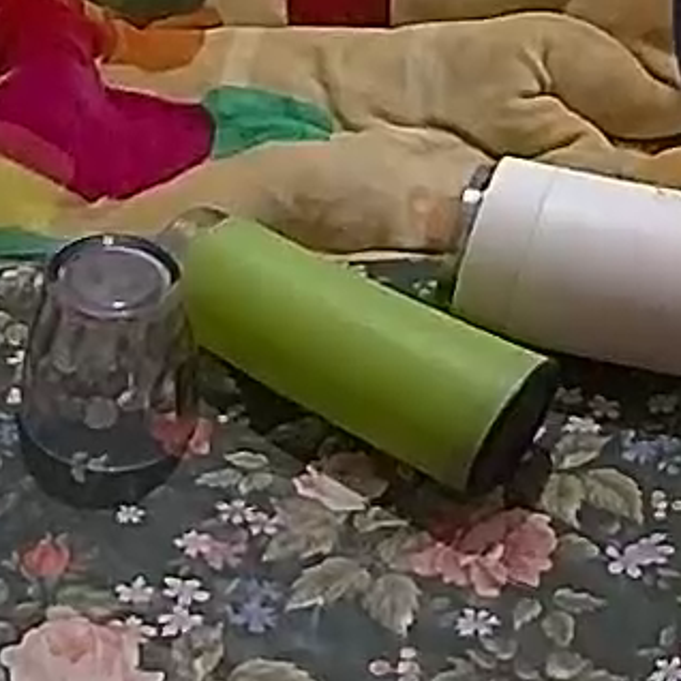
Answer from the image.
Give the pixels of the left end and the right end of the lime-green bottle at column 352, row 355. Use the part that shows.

column 184, row 250 and column 524, row 450

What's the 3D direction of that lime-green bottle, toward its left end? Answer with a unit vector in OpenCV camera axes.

[-0.78, -0.50, 0.38]

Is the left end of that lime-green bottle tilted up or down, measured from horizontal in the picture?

Up.

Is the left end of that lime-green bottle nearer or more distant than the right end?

More distant.

